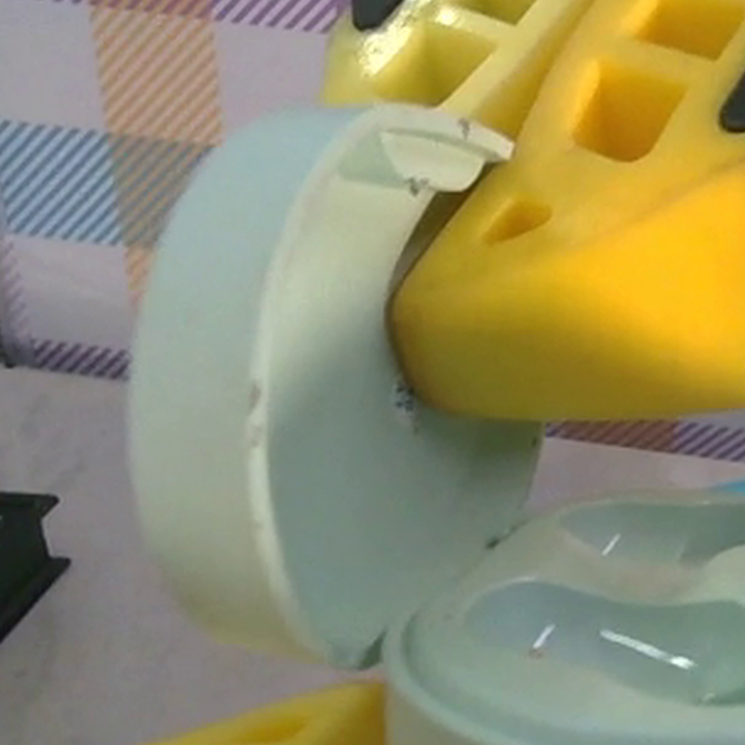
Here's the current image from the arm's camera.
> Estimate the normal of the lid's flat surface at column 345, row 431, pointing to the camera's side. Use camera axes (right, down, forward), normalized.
[0.84, 0.08, -0.53]
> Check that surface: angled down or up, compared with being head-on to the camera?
down
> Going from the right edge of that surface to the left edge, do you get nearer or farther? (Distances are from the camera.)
nearer
